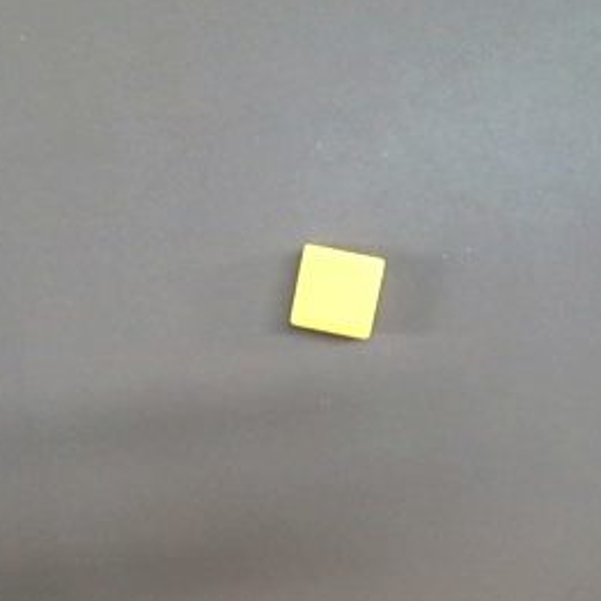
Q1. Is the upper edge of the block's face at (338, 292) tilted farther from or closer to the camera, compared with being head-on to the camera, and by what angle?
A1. 0°

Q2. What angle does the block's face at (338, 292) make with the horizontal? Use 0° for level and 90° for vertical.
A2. 3°

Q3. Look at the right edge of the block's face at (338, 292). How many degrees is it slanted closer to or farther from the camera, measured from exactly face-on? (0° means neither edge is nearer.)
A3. 4° closer

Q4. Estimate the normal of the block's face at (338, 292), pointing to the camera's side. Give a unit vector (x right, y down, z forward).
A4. x=-0.10, y=0.01, z=-0.99

